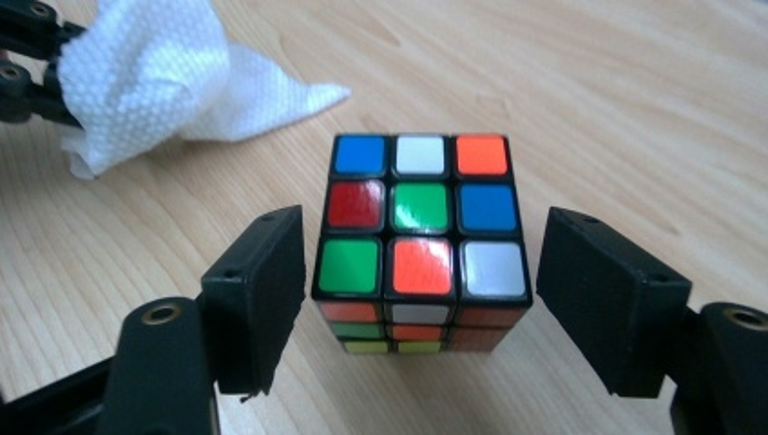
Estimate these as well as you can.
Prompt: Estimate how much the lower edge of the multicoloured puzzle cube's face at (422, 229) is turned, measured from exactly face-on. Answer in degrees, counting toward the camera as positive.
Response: 28

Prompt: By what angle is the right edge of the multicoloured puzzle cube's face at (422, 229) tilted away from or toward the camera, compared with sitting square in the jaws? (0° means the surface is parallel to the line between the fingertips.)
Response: 2 degrees toward

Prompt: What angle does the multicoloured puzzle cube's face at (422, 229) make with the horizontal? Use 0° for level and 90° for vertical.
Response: 2 degrees

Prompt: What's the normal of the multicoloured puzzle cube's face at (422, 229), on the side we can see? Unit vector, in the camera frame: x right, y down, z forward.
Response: x=-0.03, y=-0.49, z=-0.87

